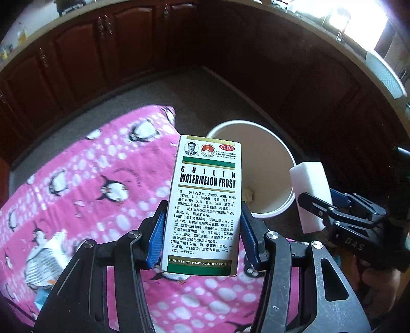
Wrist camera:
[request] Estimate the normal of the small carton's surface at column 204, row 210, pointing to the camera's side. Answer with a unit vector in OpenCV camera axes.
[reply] [0.13, -0.36, -0.92]
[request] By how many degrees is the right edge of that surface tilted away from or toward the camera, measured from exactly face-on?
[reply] away from the camera by 7°
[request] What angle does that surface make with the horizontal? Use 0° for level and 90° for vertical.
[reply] 7°
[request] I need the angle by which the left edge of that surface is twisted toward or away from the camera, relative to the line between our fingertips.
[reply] toward the camera by 6°
